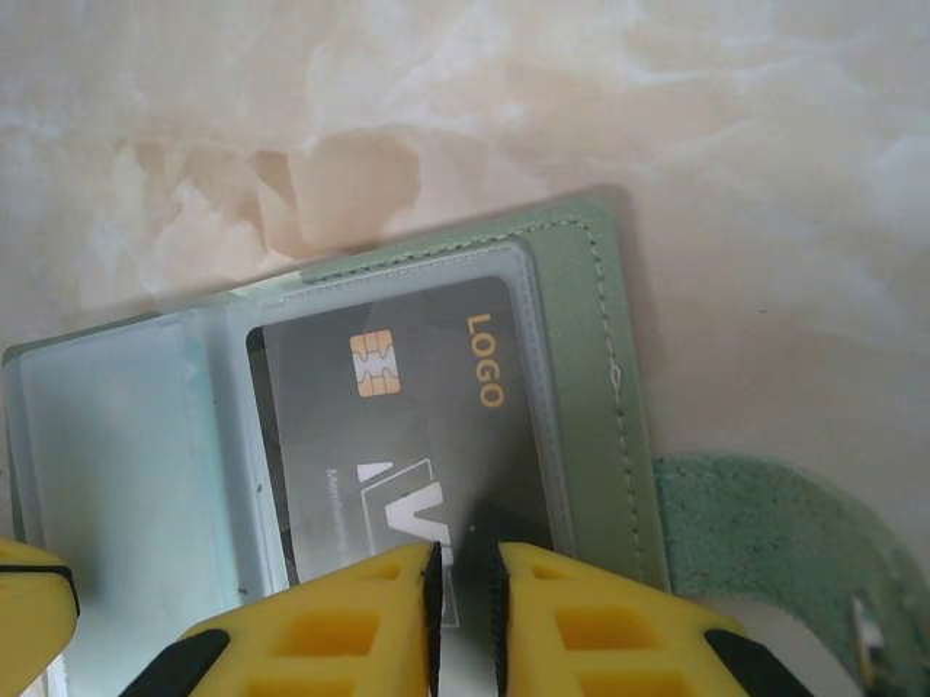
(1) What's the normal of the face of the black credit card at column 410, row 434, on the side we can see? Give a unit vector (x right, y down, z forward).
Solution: [-0.35, 0.02, -0.94]
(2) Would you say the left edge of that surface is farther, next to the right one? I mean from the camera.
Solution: Yes
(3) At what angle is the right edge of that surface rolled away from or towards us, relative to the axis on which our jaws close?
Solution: Towards by 20 degrees
